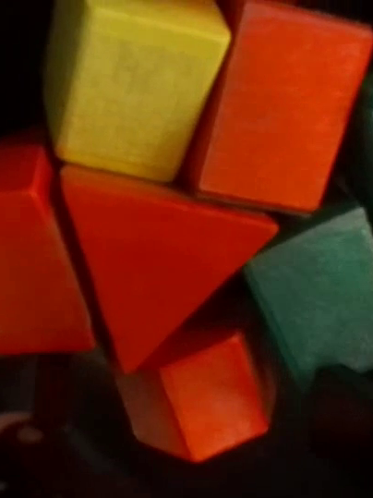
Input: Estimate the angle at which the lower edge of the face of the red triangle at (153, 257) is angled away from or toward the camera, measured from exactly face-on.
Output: Away by 24 deg
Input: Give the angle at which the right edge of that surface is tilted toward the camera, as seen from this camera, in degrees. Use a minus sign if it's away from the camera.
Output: -7
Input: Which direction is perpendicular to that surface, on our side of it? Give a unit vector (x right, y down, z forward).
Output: (0.15, 0.39, -0.91)
